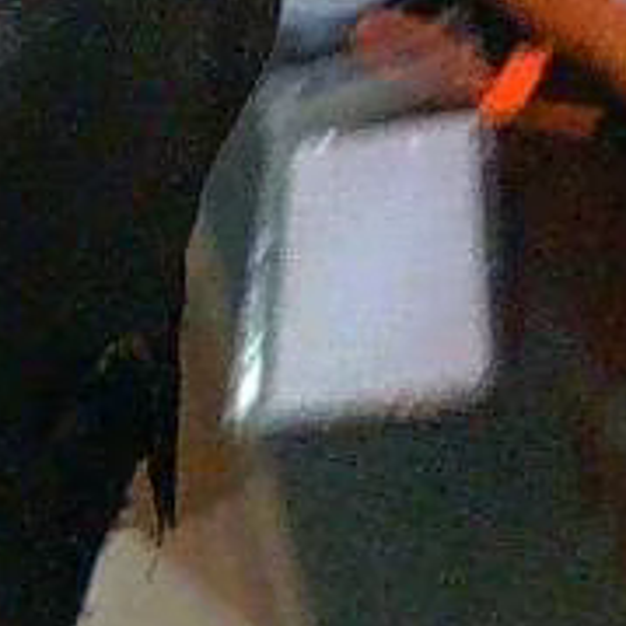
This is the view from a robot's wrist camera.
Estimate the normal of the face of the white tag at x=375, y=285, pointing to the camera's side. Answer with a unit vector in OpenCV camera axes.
x=-0.27, y=-0.53, z=-0.80

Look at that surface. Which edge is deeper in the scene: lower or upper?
The upper edge

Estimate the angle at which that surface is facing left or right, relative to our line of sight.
16 degrees left

